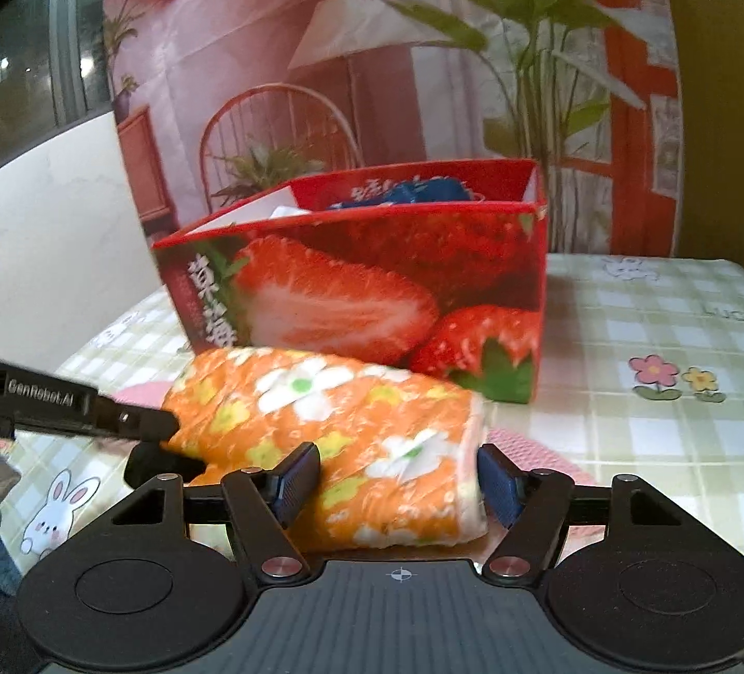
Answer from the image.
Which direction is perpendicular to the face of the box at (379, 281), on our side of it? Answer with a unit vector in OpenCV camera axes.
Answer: [-0.38, 0.53, -0.76]
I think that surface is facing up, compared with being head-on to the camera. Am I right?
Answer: No
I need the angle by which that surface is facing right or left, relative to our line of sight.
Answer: Left by 24°
